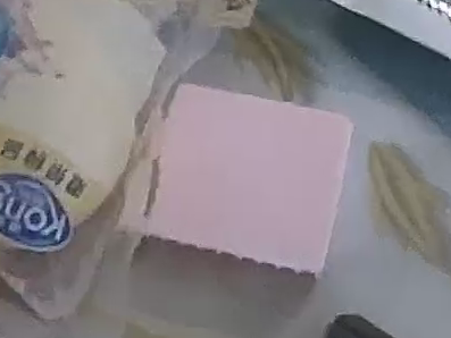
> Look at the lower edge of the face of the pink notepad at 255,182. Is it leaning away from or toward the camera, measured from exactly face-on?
Toward the camera.
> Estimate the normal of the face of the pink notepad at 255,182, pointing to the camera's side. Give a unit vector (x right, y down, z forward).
(0.07, -0.56, -0.82)
